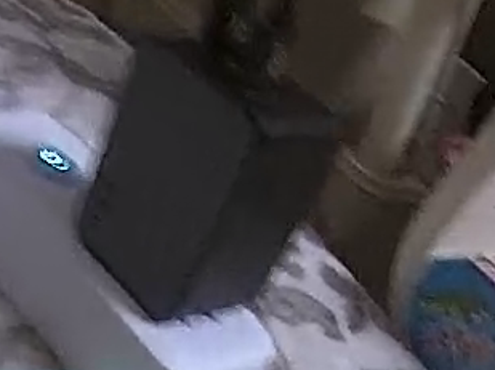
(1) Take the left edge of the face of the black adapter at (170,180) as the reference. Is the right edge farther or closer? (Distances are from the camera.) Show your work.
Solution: Normal (right, down, forward): (-0.60, 0.08, -0.80)
Result: Closer
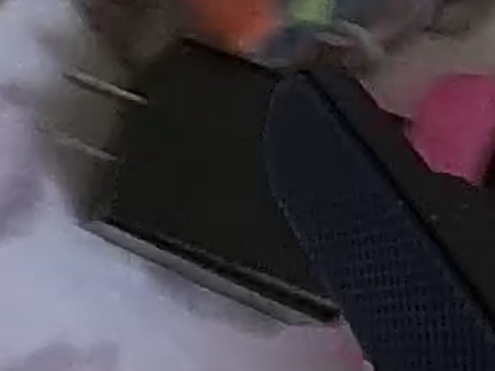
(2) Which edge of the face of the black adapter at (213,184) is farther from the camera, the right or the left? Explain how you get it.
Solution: Normal (right, down, forward): (0.26, -0.04, -0.96)
Result: The right edge
